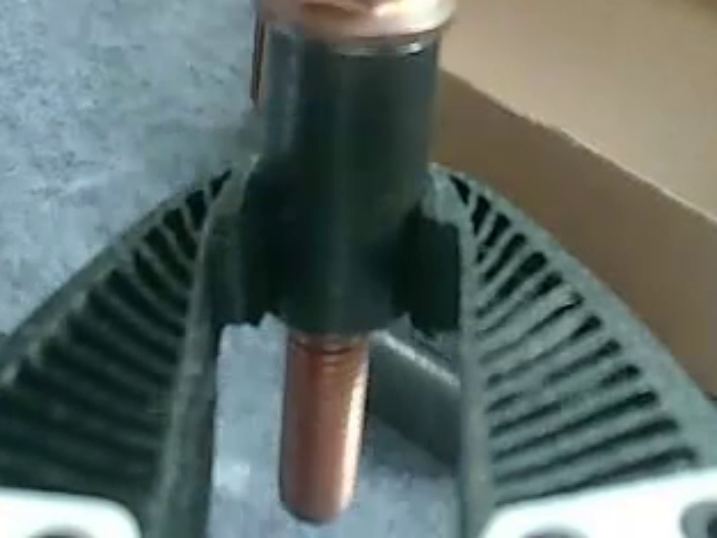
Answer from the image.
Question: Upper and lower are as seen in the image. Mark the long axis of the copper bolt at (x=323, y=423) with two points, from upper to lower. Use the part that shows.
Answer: (x=328, y=332) and (x=318, y=520)

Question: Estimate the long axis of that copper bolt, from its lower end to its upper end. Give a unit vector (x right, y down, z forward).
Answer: x=0.05, y=-0.80, z=-0.59

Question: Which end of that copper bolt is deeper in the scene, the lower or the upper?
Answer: Lower

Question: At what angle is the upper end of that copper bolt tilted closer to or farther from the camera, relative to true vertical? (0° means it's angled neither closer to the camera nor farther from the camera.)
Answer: Farther by 16 degrees

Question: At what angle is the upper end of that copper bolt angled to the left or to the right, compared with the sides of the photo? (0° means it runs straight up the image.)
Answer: Right by 3 degrees

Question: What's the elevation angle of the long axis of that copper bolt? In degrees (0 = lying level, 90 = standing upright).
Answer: 73 degrees

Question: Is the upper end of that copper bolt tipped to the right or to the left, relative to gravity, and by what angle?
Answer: Left by 6 degrees

